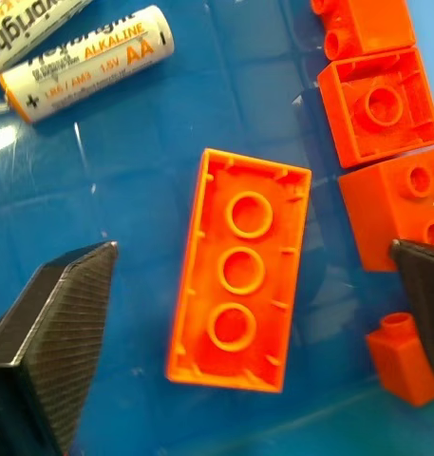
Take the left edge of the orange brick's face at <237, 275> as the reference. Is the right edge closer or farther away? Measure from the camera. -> farther away
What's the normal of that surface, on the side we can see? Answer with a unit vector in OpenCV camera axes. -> x=0.20, y=-0.13, z=-0.97
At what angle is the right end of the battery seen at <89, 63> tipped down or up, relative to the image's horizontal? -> 27° up
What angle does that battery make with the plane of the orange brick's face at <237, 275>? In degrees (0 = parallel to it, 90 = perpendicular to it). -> 4°
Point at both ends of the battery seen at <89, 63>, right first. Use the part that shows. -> <168, 24> and <9, 103>
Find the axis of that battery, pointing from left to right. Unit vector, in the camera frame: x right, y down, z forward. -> x=0.85, y=-0.50, z=0.17
